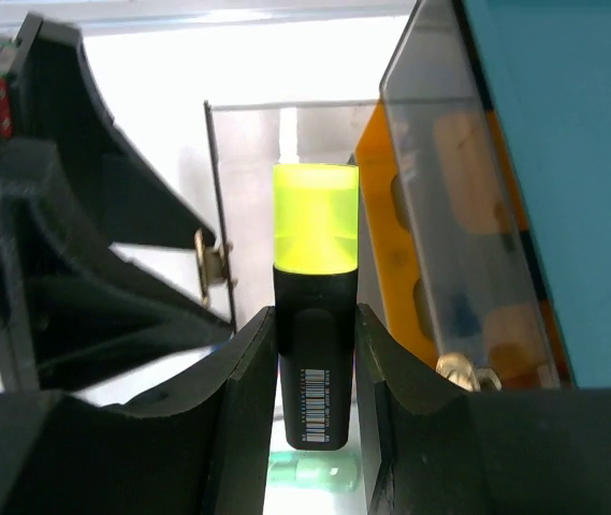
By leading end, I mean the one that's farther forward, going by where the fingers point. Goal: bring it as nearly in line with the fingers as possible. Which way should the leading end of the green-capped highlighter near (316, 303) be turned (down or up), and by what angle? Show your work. Ends: upper (317, 165); lower (314, 450)
Axis, lower to upper (right, down, forward): [0.00, -0.94, -0.33]
Fingers: [0.04, -0.76, 0.65]
Result: Turn it 59° down.
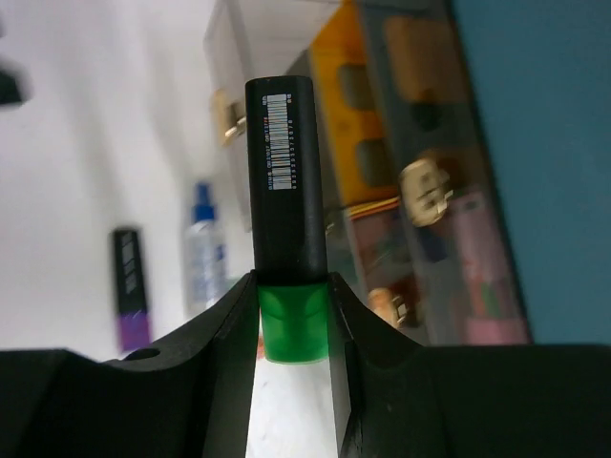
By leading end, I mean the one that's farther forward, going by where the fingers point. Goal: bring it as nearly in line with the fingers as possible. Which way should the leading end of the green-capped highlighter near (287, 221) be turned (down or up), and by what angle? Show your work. Ends: upper (276, 77); lower (299, 363)
Axis, lower to upper (right, down, forward): [-0.08, -0.99, -0.07]
Fingers: [0.00, -0.76, 0.65]
Result: Turn it 44° down.
